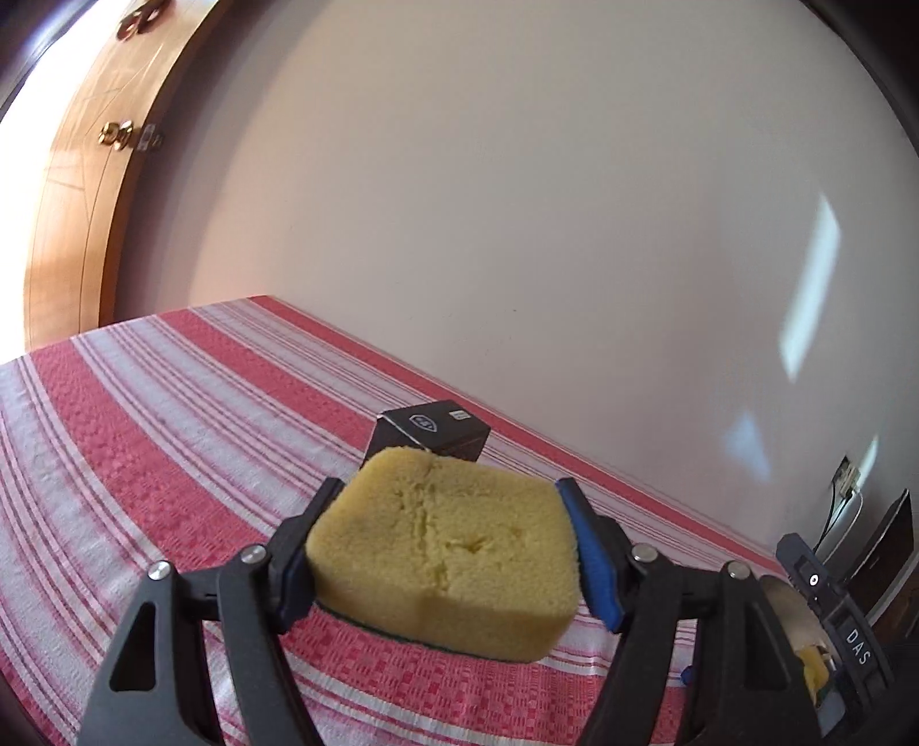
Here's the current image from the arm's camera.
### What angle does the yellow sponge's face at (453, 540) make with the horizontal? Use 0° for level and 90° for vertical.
19°

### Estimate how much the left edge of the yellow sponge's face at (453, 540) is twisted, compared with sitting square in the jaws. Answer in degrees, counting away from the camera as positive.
-6

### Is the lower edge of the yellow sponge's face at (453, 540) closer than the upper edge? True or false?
True

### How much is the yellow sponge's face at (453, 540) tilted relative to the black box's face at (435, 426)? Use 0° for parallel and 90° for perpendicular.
19°

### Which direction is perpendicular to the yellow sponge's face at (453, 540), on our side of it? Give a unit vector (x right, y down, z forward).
[0.13, -0.89, -0.43]

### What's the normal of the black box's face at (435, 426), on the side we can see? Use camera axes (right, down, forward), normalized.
[0.44, -0.85, -0.30]

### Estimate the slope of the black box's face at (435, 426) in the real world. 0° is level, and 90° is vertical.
1°

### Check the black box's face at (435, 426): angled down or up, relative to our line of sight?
Up

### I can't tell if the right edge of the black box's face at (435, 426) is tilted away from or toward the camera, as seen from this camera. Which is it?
Away

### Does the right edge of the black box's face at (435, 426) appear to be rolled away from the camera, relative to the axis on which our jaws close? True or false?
True

